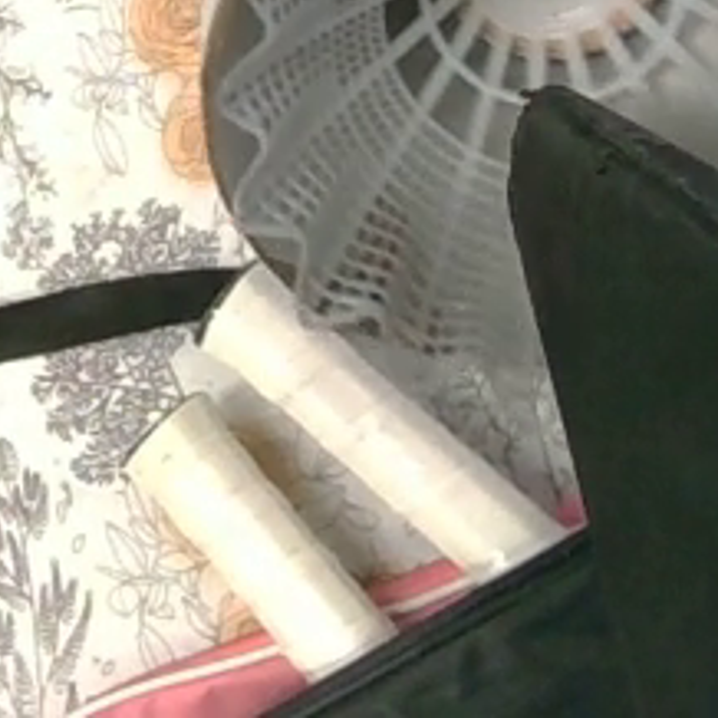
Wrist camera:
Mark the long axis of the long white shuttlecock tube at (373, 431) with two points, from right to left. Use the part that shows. (536, 571) and (223, 302)
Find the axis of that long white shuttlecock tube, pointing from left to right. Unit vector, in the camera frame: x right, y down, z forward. (0.77, 0.63, -0.05)
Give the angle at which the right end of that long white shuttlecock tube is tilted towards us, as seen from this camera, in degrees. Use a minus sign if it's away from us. 1
